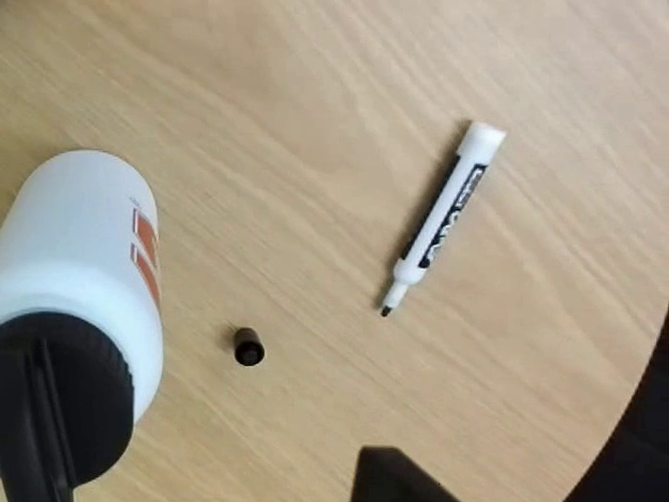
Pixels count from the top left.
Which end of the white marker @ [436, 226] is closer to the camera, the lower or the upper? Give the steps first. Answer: Ends: upper [494, 127]; lower [383, 315]
Axis, lower to upper (right, down, forward): [0.40, -0.88, -0.26]
Result: The upper end.
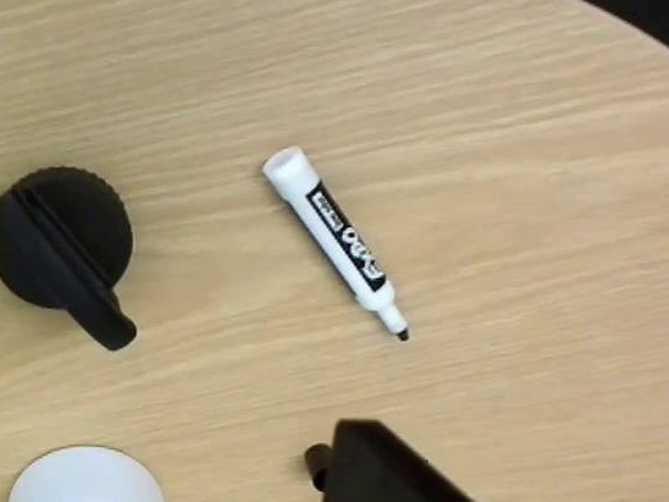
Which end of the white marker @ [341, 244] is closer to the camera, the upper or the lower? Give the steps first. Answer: Ends: upper [278, 152]; lower [406, 339]
Axis, lower to upper (right, down, forward): [-0.47, -0.74, -0.48]
Result: The upper end.
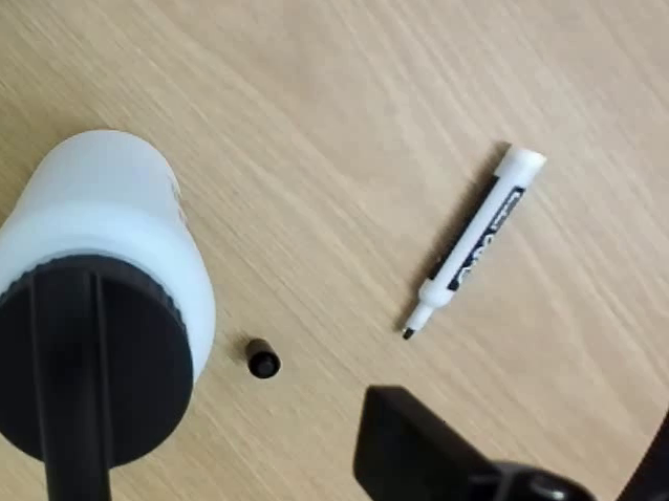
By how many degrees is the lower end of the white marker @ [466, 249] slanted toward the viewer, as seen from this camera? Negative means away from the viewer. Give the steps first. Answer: Ends: lower [406, 339]; upper [533, 151]
Axis, upper to lower (right, down, forward): [-0.47, 0.87, 0.16]
Result: -6
